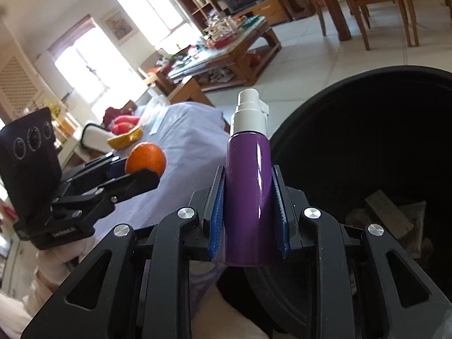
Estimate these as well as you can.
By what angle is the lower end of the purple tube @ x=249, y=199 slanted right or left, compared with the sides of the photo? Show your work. Ends: lower x=248, y=266; upper x=249, y=131
Result: 0 deg
